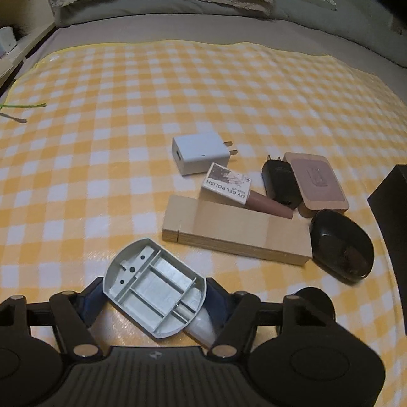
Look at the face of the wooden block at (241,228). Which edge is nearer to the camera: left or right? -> Left.
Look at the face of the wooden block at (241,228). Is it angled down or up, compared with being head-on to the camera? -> Up.
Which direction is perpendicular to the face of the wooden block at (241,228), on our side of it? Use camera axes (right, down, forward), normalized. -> (0.16, -0.54, -0.82)
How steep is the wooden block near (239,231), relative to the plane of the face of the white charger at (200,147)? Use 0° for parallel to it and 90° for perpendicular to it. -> 1°.
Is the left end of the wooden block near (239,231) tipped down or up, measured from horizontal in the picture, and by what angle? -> 12° up.
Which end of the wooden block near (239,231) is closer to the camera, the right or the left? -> Left.
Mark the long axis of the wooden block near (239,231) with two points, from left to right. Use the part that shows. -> (164,215) and (313,248)
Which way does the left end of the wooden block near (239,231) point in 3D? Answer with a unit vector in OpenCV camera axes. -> (-0.98, -0.20, -0.07)
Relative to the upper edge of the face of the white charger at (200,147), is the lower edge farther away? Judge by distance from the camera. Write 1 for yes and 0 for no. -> 0
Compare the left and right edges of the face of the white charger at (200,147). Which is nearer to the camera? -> Left.
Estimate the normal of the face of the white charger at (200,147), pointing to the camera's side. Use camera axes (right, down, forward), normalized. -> (0.15, -0.51, -0.85)
